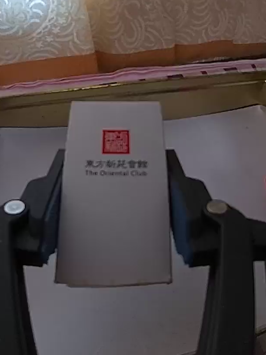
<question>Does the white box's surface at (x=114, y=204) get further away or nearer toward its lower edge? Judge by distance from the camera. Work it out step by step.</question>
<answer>Normal (right, down, forward): (0.06, -0.30, -0.95)
Result: Nearer.</answer>
